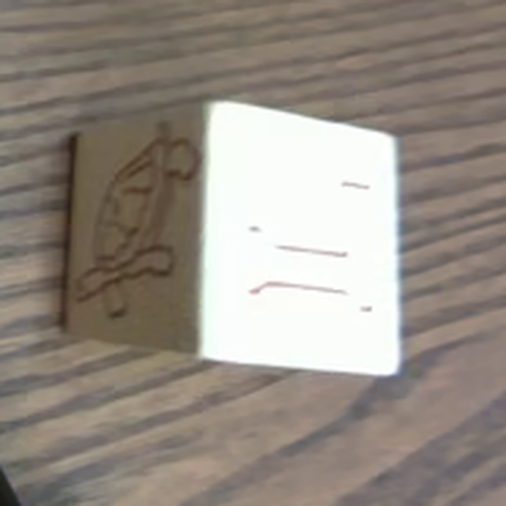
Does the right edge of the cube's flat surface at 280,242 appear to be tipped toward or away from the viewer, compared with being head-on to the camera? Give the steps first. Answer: Normal (right, down, forward): [0.69, -0.01, -0.73]
Result: away
